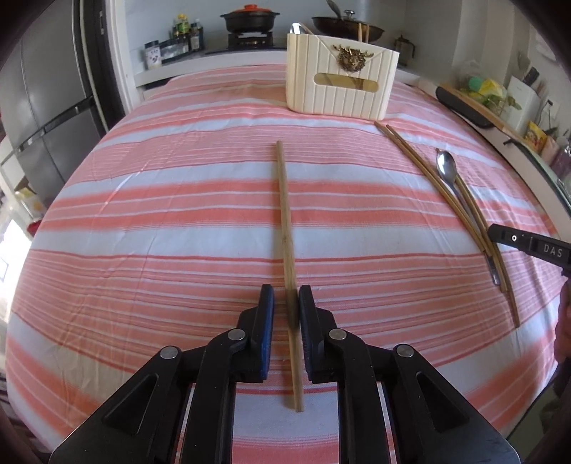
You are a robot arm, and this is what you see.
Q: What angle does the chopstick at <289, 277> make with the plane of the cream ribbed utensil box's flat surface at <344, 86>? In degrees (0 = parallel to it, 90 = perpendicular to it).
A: 88°
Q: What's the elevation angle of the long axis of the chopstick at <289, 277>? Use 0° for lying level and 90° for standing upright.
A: 1°
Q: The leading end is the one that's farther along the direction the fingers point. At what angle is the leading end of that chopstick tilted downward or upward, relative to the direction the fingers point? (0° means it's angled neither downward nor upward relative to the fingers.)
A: Upward by 37°
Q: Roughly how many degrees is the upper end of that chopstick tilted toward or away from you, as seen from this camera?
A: Away from me by 41°
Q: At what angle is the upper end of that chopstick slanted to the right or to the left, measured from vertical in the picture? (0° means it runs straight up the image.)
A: To the left by 4°
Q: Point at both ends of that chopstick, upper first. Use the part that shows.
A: <279, 140> and <299, 411>
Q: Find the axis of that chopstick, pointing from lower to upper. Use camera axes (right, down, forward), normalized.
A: (-0.06, -0.78, 0.62)
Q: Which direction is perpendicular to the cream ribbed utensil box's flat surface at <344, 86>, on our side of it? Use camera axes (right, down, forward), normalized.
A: (0.02, 0.79, -0.62)
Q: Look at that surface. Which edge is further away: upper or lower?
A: The lower edge
